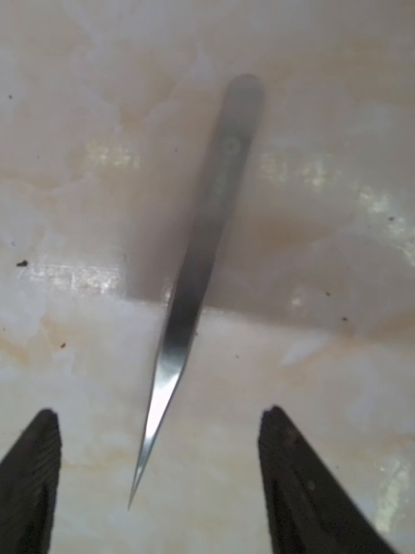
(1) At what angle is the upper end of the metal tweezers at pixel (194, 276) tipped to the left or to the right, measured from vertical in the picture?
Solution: right by 16 degrees
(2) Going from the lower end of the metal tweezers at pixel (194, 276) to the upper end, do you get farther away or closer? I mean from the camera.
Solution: closer
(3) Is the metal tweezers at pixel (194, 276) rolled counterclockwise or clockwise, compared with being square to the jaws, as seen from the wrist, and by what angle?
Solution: CW by 13 degrees
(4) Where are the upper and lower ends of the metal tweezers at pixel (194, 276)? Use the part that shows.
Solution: (250, 75) and (130, 505)
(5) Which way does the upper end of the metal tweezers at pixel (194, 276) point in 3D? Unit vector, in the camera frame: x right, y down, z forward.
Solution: [0.28, -0.86, -0.43]
